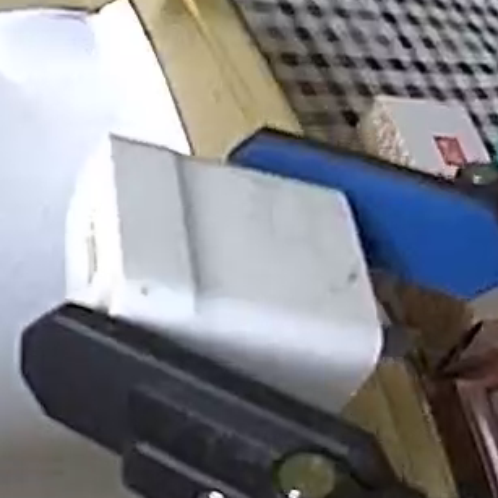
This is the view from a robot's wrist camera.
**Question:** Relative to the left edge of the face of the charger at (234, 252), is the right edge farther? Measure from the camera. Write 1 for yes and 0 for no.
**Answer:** 1

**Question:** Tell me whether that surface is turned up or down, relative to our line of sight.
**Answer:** up

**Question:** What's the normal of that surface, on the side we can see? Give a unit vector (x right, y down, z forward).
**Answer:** (0.46, -0.65, -0.61)

